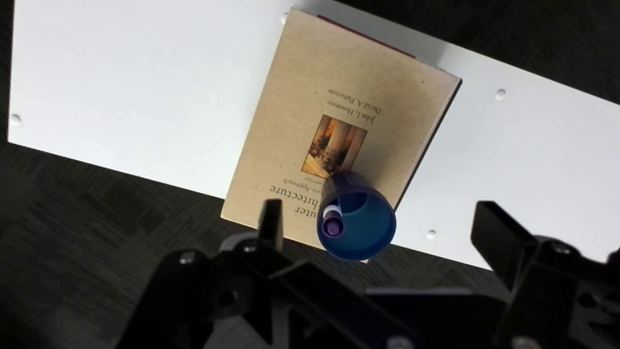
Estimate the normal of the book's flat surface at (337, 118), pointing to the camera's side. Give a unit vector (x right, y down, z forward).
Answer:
(0.03, 0.34, -0.94)
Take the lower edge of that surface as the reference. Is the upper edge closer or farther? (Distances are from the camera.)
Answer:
Closer.
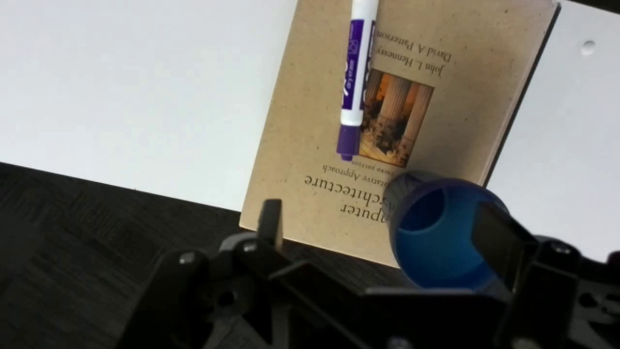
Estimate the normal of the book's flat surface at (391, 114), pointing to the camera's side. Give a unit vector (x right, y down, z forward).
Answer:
(0.01, 0.22, -0.98)
